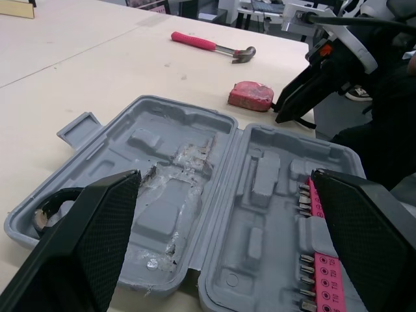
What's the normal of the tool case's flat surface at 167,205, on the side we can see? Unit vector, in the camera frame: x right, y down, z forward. x=0.10, y=-0.76, z=-0.64
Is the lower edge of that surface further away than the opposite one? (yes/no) no
